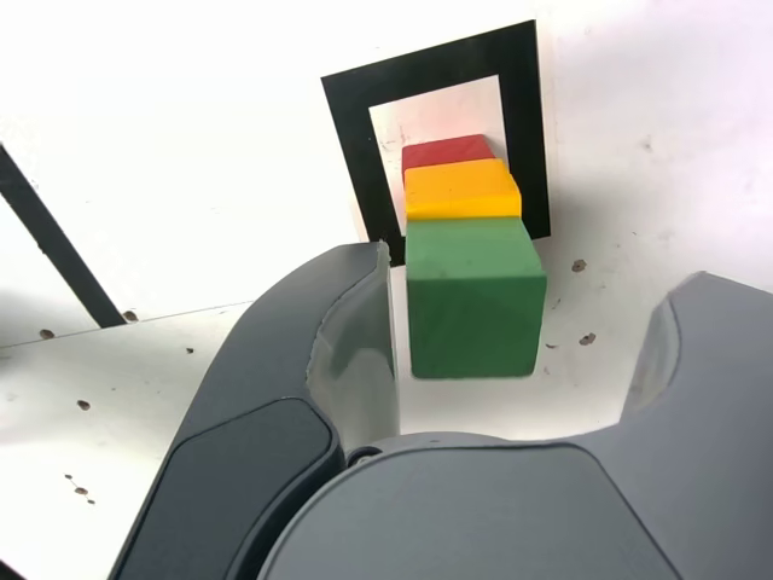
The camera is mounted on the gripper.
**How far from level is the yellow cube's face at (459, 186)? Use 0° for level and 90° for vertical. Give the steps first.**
Normal (right, down, forward): (-0.10, -0.84, -0.53)
Up: (-0.04, 0.55, -0.84)
Result: 89°

